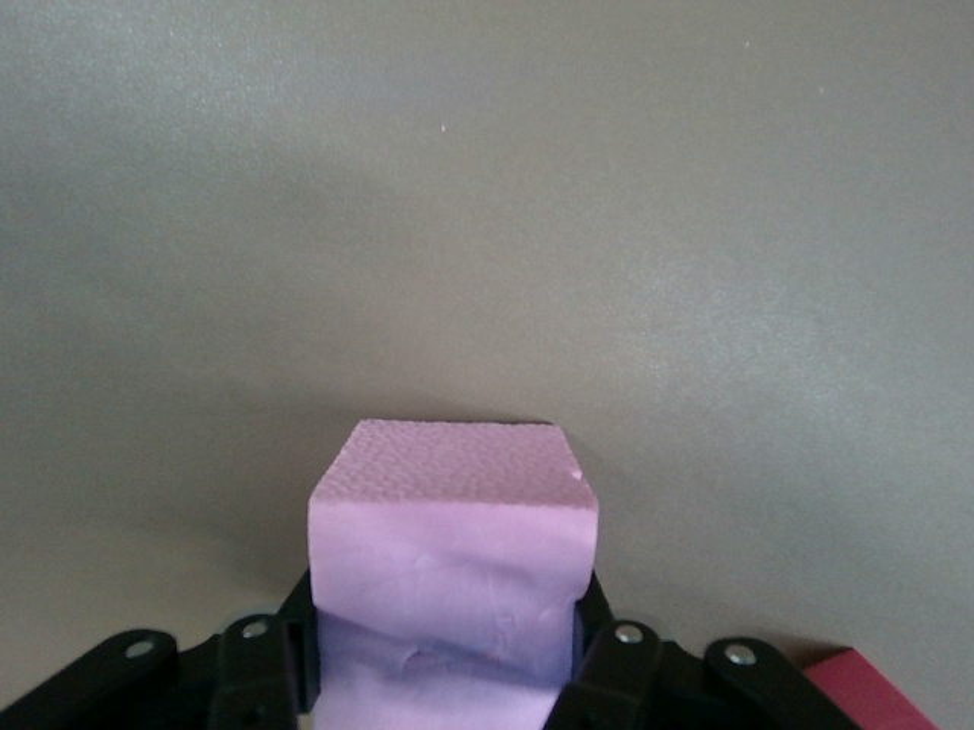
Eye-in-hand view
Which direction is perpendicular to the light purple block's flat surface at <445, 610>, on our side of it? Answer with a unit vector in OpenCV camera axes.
(0.05, 0.15, -0.99)

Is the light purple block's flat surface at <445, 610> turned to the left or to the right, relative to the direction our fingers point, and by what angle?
3° to the right

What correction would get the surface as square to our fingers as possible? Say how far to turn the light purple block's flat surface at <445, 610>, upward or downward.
Turn it 4° upward

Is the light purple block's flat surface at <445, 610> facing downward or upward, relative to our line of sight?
Downward

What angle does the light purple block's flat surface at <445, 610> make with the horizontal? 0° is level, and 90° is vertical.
1°

